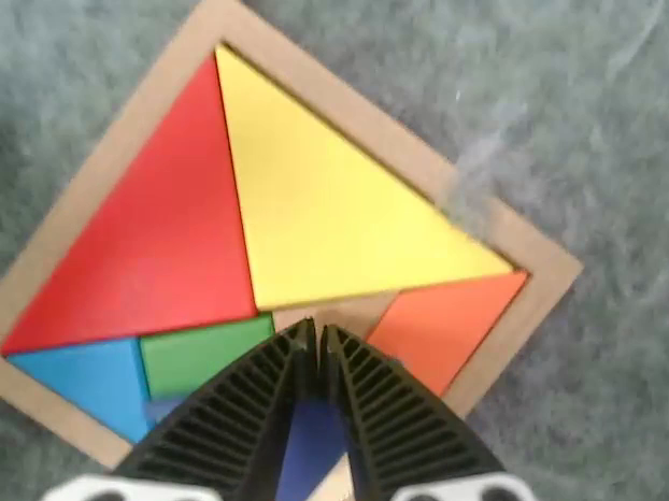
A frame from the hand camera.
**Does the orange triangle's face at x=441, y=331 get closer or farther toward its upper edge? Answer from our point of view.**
Closer

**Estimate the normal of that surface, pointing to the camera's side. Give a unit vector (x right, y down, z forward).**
x=-0.01, y=0.07, z=-1.00

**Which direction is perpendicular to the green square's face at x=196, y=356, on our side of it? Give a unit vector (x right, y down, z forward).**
x=-0.03, y=0.06, z=-1.00

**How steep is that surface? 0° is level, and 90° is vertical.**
2 degrees

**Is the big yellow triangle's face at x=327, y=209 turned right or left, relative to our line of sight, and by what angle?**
1 degree left

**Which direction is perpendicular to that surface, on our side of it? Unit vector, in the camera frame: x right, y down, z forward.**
x=0.00, y=0.04, z=-1.00

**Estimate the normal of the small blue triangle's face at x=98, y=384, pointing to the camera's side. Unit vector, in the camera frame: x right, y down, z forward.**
x=-0.04, y=0.09, z=-1.00

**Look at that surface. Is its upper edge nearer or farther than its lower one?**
Nearer

